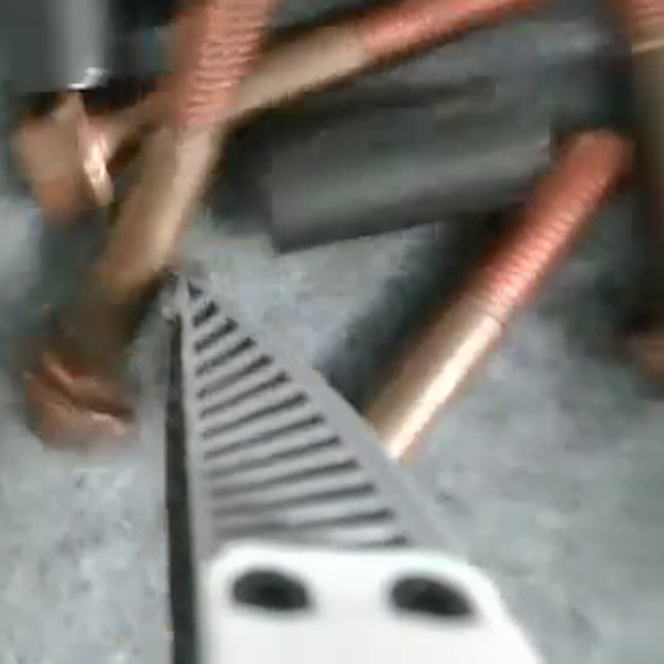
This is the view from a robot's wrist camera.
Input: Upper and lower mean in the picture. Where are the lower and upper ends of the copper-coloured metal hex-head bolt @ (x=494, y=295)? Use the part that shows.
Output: (x=378, y=445) and (x=618, y=135)
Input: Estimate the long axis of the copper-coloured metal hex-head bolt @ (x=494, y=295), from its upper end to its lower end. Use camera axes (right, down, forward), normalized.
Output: [-0.60, 0.80, -0.04]
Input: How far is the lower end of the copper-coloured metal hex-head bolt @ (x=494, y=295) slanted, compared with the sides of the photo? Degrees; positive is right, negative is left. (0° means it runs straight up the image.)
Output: -38
